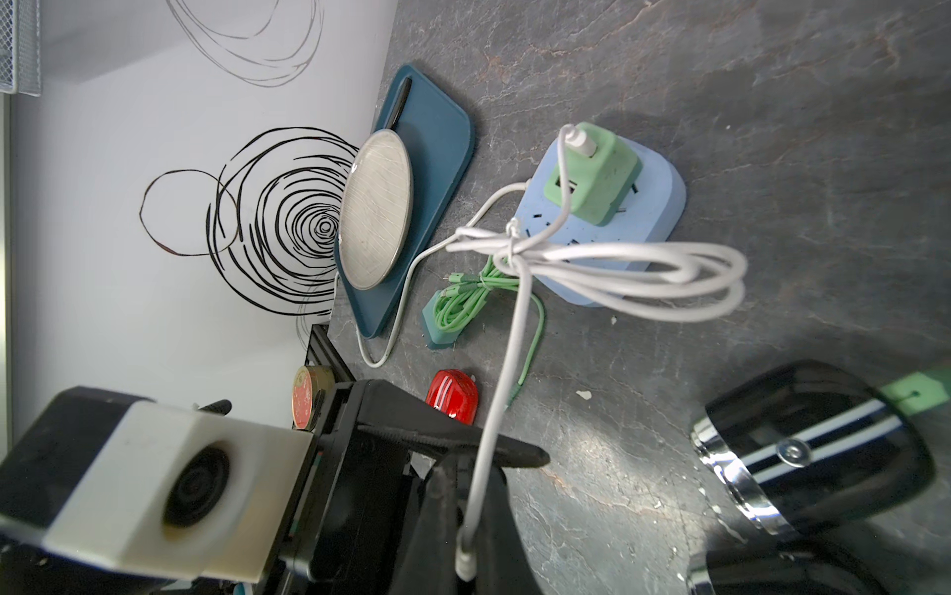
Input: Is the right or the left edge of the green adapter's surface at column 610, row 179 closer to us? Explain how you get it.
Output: Normal (right, down, forward): x=0.58, y=0.54, z=-0.62
Result: the left edge
